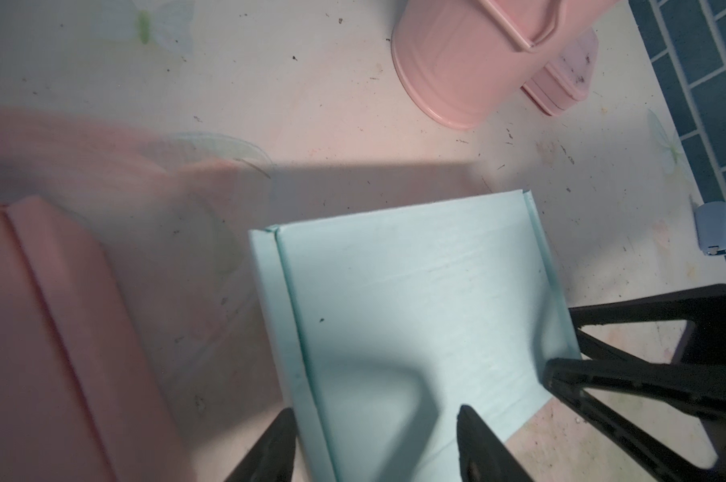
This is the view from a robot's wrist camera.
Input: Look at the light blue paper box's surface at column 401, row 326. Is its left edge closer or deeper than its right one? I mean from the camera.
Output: Closer.
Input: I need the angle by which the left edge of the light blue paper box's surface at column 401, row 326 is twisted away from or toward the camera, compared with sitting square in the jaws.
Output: 25 degrees toward the camera.
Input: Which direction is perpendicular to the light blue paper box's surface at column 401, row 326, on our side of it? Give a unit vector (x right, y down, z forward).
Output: x=0.38, y=-0.26, z=-0.89
